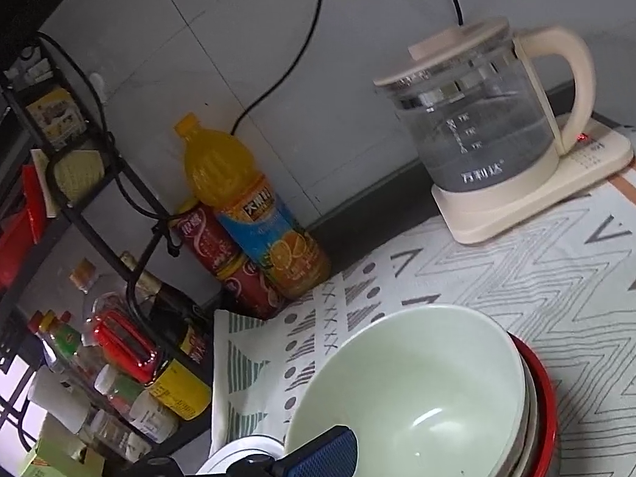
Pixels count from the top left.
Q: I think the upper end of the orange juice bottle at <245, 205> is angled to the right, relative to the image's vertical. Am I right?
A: no
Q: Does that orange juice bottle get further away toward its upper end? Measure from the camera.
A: no
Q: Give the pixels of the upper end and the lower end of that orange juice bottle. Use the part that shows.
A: <181, 119> and <314, 289>
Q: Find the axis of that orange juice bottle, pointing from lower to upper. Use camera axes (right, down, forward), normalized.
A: (-0.60, -0.74, -0.30)
